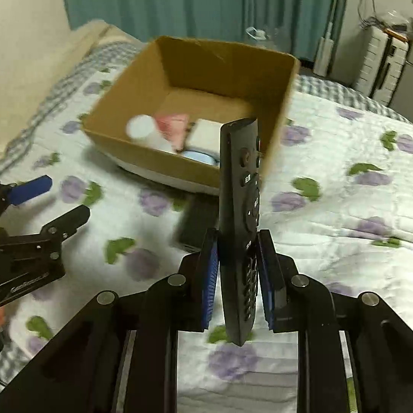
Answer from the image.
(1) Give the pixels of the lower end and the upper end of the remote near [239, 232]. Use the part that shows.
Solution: [238, 345] and [239, 118]
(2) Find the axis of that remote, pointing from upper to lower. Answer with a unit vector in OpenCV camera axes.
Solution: [0.03, 0.96, 0.26]
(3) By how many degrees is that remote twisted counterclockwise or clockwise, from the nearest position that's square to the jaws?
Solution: 0°
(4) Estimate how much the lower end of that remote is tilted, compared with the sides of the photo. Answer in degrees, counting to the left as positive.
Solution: 0
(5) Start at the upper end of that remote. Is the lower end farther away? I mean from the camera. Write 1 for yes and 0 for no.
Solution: 1
